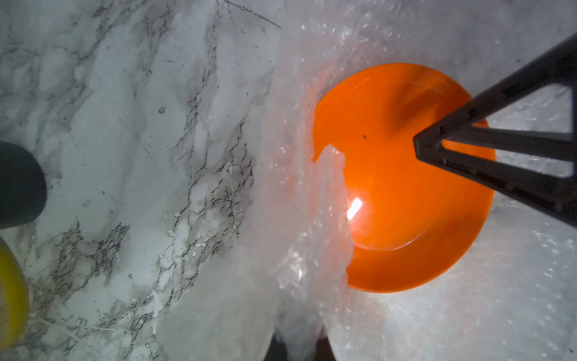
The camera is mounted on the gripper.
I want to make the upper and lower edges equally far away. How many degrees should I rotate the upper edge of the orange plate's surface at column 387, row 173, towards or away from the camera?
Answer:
Turn it away from the camera by 4 degrees
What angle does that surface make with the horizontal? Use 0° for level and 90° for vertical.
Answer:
4 degrees
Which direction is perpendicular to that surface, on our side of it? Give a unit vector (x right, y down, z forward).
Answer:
[-0.07, 0.09, -0.99]
